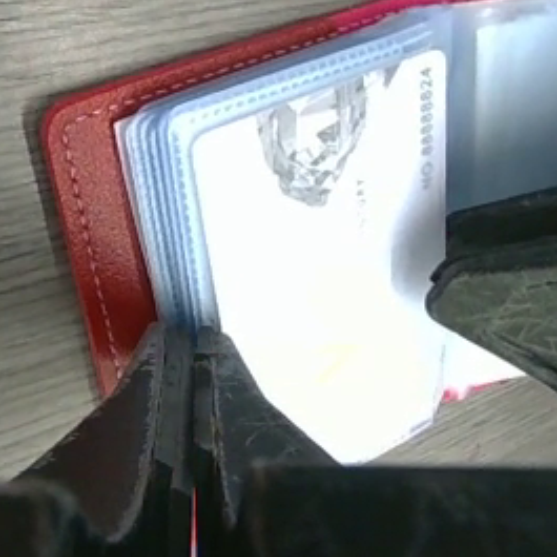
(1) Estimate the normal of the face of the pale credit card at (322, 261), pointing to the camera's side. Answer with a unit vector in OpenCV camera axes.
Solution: [0.55, 0.39, -0.74]
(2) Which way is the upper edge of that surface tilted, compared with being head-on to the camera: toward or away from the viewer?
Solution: toward the viewer
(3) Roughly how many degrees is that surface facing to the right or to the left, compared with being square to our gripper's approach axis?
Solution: 31° to the right
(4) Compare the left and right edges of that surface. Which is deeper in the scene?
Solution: the right edge
